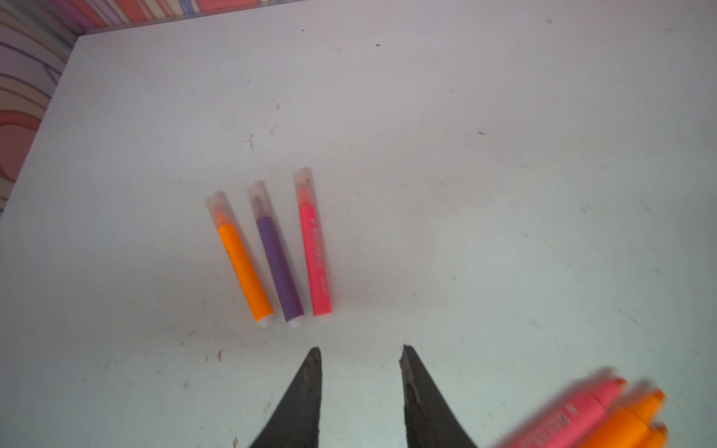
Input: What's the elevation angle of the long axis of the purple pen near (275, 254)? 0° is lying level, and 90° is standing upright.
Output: 1 degree
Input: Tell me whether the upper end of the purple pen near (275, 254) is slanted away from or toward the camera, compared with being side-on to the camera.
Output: away
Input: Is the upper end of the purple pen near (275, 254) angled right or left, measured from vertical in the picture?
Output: left
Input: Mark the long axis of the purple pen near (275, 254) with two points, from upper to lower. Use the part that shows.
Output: (253, 182) and (296, 326)
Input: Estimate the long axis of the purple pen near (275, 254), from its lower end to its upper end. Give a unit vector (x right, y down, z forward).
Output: (-0.41, -0.84, 0.36)
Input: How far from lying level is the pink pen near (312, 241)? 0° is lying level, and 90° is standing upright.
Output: 2 degrees
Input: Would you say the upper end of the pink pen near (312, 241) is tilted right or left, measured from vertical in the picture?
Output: left
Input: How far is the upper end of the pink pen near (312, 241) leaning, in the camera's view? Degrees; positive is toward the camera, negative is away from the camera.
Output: -21
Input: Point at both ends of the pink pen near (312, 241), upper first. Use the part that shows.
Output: (302, 167) and (324, 317)
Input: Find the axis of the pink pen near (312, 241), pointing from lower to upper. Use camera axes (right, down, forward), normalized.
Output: (-0.21, -0.91, 0.36)
